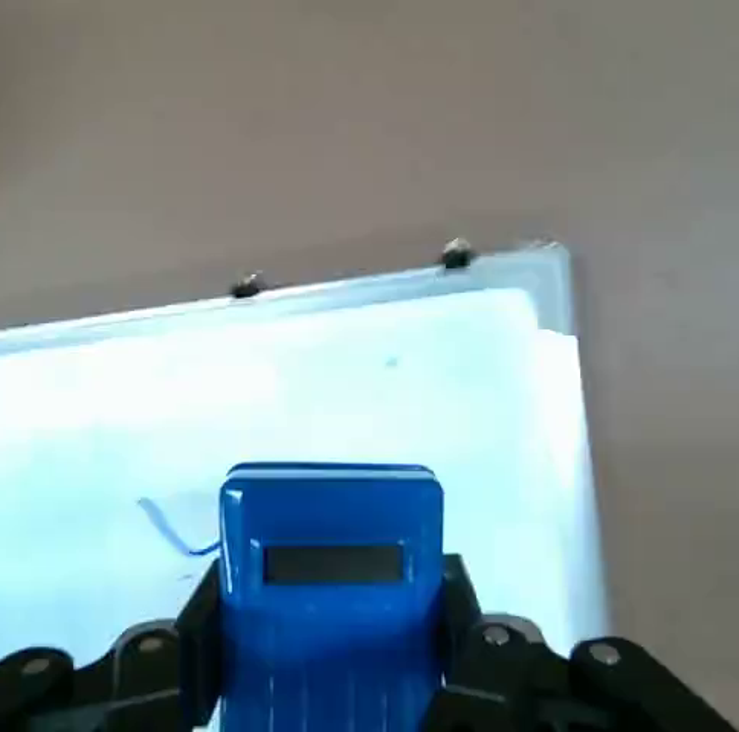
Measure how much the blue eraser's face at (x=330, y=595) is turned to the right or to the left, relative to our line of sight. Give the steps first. Normal (right, down, forward): x=0.06, y=-0.07, z=-1.00
Result: 0 degrees.
